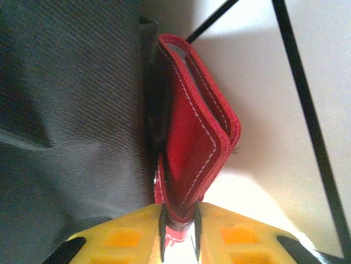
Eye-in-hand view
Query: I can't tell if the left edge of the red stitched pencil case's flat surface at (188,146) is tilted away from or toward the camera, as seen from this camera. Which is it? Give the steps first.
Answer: Normal (right, down, forward): (-0.79, 0.05, -0.61)
Result: away from the camera
